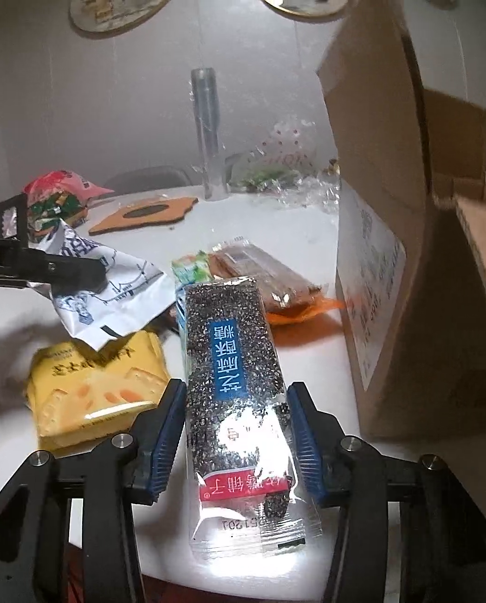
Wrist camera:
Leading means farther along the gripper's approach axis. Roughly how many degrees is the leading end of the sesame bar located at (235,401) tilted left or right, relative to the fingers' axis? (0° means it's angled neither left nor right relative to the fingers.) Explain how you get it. Ends: upper (223,279); lower (247,520)
Axis, lower to upper (right, down, forward): (-0.11, -0.66, 0.74)
Fingers: (-0.04, -0.21, 0.98)
Result: 5 degrees left
